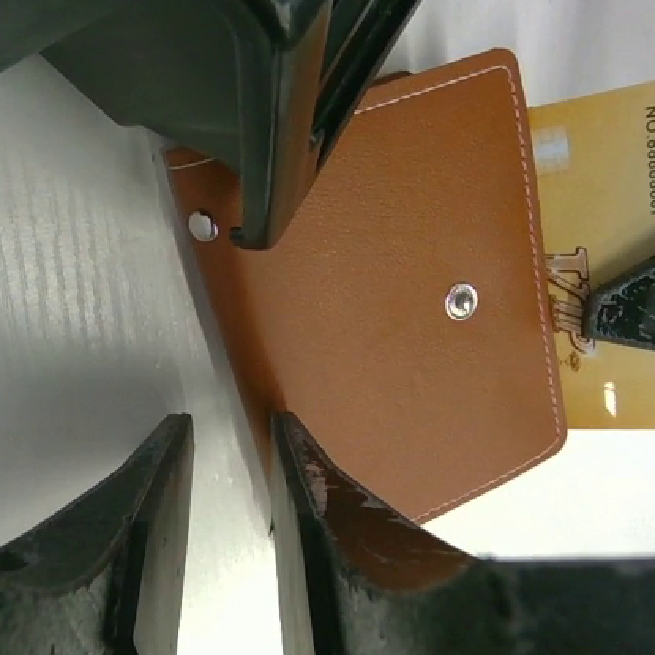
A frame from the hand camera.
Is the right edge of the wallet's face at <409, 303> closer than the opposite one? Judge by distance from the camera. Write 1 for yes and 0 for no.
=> 0
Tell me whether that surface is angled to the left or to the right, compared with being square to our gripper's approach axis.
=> right
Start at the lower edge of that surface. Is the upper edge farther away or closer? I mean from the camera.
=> closer
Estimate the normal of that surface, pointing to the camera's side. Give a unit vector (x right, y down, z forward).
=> (0.41, 0.20, -0.89)
